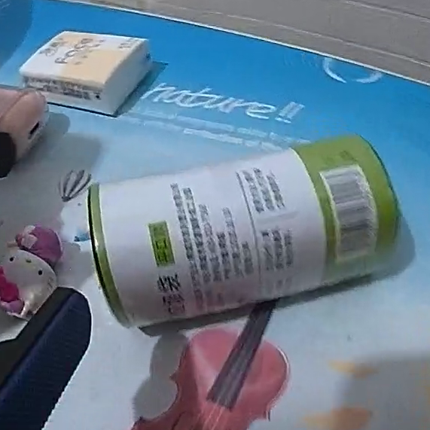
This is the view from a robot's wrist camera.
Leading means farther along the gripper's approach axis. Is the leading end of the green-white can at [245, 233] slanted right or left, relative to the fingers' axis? Right.
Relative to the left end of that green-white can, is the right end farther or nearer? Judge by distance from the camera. Farther.
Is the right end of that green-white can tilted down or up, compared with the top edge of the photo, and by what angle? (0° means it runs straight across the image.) Up by 15°.
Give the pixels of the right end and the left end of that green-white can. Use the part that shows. [394, 191] and [96, 270]
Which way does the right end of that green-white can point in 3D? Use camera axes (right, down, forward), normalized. x=0.96, y=-0.24, z=0.11
